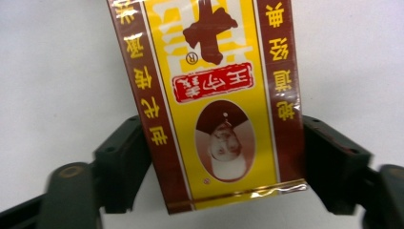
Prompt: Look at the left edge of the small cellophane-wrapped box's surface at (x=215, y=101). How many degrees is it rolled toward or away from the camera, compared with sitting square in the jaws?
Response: 0 degrees

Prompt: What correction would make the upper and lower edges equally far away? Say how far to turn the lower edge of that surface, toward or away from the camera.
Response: Turn it toward the camera by 12 degrees

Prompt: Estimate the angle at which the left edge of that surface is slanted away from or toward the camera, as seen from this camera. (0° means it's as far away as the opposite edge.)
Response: Toward by 4 degrees

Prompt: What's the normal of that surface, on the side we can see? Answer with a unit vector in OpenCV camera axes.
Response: [0.01, 0.26, -0.96]

